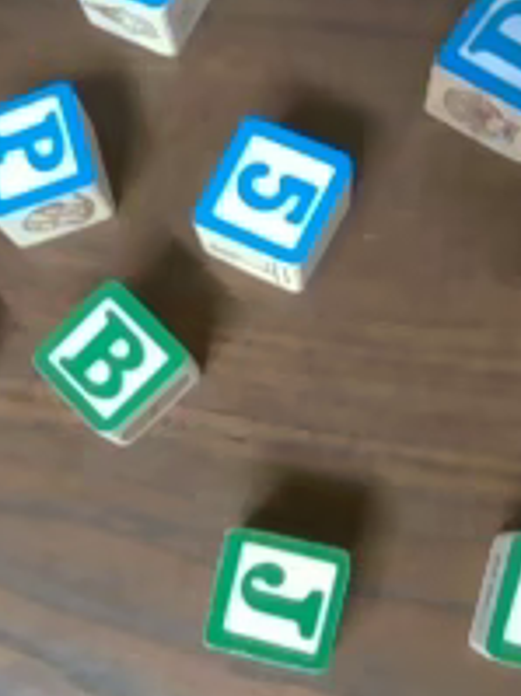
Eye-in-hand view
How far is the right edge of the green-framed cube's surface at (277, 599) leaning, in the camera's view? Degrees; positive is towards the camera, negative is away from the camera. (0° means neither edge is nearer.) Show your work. Normal (right, down, forward): (-0.05, -0.16, -0.99)
Result: 2
